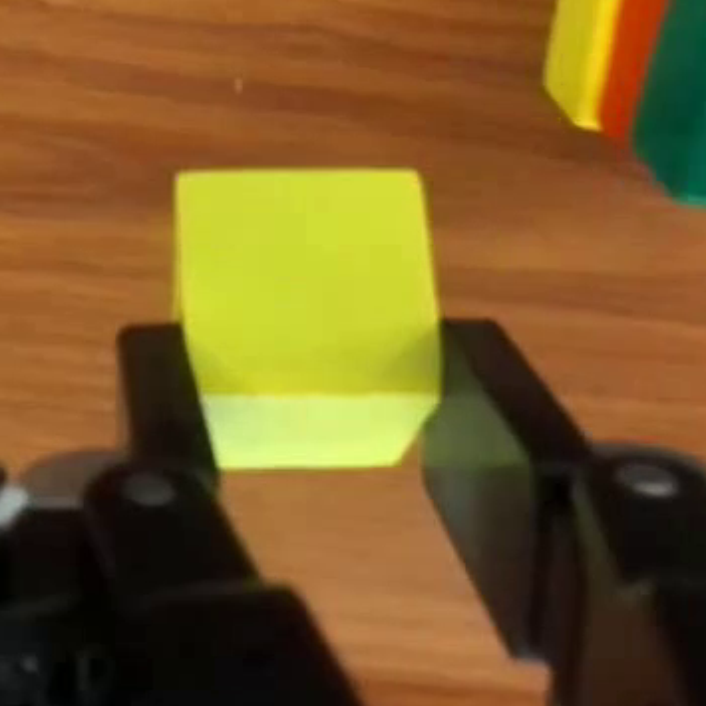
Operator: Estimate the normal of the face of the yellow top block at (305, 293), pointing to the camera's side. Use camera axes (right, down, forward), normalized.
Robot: (0.20, -0.35, -0.92)
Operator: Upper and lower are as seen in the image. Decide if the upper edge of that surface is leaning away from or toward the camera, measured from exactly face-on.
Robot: Away.
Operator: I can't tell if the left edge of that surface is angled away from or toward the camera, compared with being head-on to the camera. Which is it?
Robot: Toward.
